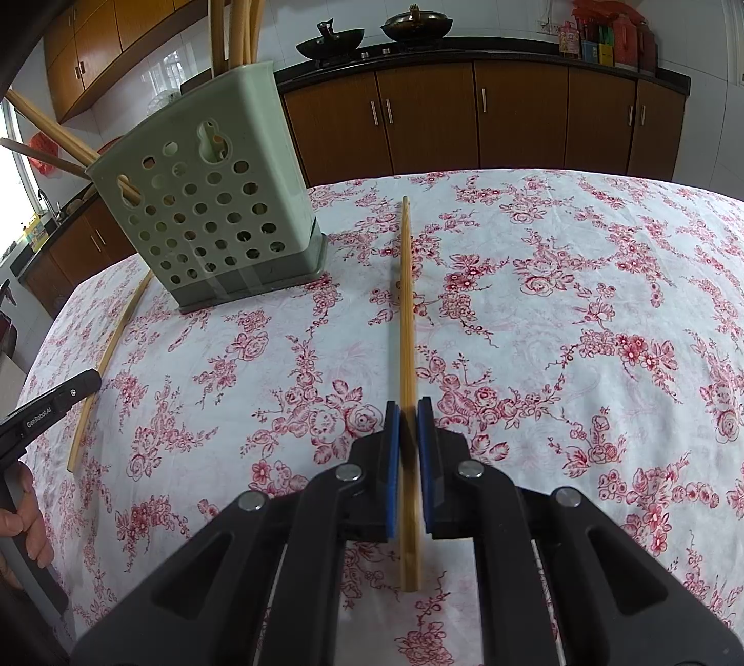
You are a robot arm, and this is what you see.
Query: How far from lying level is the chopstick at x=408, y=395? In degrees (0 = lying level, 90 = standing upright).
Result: 0 degrees
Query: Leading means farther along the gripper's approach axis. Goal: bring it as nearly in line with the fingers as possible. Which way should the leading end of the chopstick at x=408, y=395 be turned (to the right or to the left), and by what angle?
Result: turn it right by 1 degree
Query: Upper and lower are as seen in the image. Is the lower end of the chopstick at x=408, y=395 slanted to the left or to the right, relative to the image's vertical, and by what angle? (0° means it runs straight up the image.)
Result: right by 1 degree
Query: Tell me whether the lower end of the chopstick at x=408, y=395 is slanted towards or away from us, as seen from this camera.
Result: towards
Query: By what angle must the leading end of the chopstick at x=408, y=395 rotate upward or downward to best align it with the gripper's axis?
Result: turn it down by 35 degrees
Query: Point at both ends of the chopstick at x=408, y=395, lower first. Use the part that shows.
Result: x=411, y=591 and x=405, y=196
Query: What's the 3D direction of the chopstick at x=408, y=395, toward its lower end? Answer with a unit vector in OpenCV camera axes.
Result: x=-0.06, y=0.76, z=-0.65
